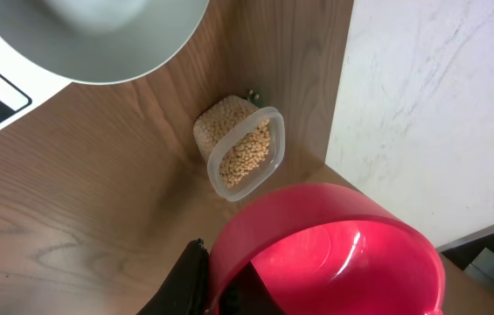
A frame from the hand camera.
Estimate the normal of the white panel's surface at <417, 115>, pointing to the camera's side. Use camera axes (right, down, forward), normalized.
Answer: [-0.73, 0.65, -0.19]
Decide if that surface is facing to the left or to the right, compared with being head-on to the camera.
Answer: Left
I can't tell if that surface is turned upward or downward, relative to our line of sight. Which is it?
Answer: Down
